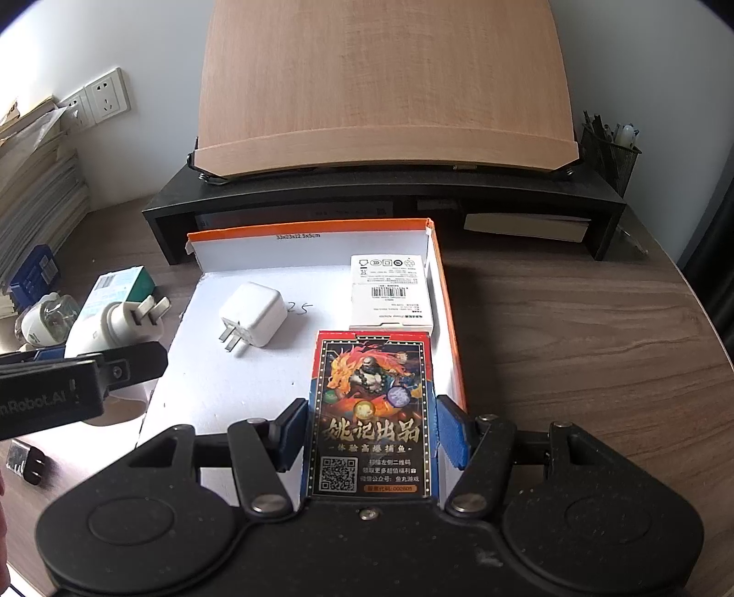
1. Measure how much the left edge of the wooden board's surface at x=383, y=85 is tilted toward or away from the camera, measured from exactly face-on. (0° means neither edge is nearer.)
1° away from the camera.
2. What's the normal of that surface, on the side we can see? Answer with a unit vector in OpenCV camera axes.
(-0.06, 0.21, -0.98)
